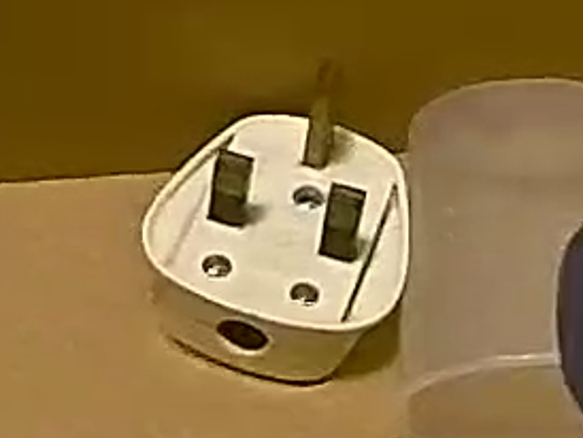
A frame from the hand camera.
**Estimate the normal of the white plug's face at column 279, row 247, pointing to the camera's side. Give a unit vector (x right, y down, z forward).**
x=0.11, y=-0.59, z=-0.80

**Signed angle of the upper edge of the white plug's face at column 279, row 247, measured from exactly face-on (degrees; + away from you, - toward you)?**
36

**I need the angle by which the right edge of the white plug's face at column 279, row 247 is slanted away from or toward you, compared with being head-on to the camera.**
7° away from me

